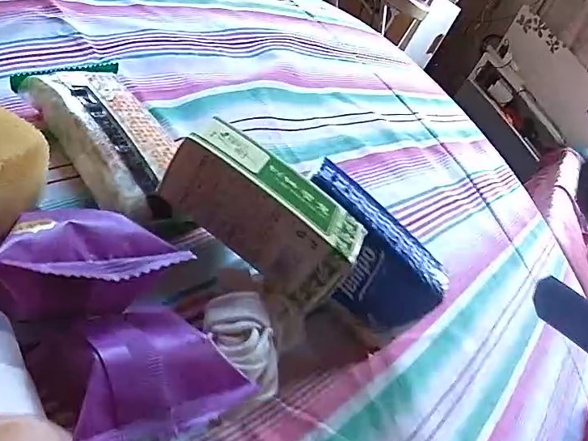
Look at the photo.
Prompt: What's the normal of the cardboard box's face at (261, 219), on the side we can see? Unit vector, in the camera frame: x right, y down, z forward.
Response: (-0.24, 0.36, -0.90)

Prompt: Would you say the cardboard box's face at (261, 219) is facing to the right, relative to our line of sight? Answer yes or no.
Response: no

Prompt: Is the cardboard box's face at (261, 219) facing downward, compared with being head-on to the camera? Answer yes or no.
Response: yes

